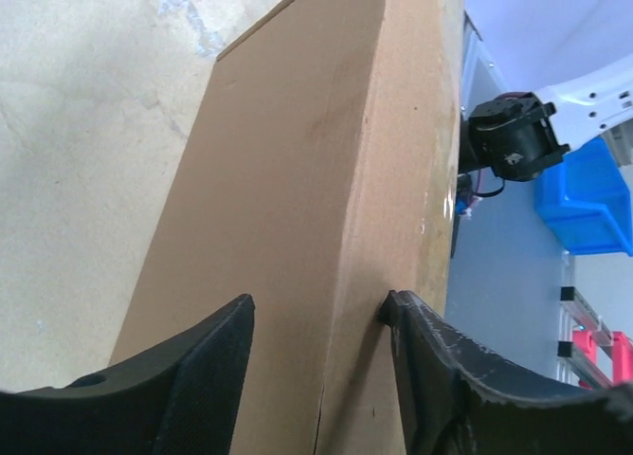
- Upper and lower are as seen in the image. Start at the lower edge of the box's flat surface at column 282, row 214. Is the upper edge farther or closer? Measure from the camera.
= Farther.
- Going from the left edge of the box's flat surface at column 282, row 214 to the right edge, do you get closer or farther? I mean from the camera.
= Closer.
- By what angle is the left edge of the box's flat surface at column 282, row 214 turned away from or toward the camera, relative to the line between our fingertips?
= 42 deg away.
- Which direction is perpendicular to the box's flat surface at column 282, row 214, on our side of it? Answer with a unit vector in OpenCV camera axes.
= [-0.71, -0.35, -0.61]
